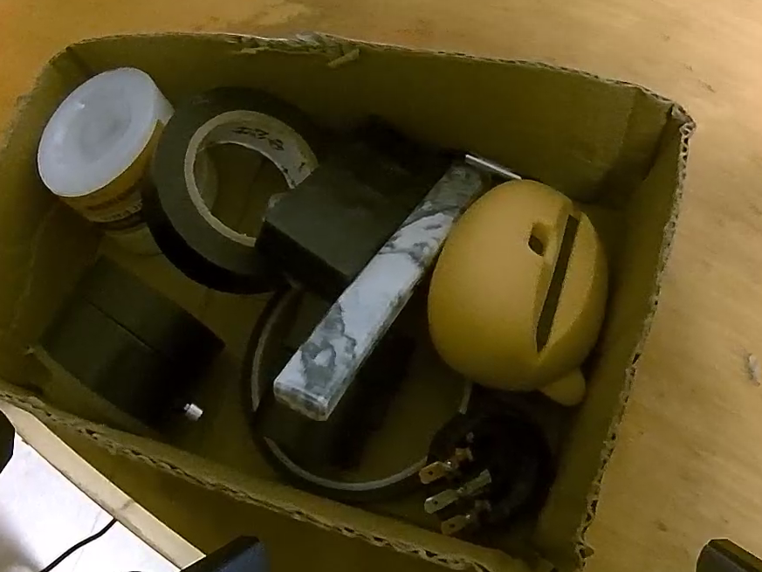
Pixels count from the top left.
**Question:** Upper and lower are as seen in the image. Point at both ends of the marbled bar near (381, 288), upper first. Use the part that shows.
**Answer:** (474, 168) and (293, 411)

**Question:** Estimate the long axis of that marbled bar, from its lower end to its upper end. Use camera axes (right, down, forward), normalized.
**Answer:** (0.46, -0.61, 0.64)

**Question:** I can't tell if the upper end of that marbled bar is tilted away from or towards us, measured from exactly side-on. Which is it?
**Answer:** Away

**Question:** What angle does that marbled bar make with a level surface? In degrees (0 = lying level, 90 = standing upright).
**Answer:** 27 degrees

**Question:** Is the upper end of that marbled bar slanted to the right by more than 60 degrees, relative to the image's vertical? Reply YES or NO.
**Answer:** NO

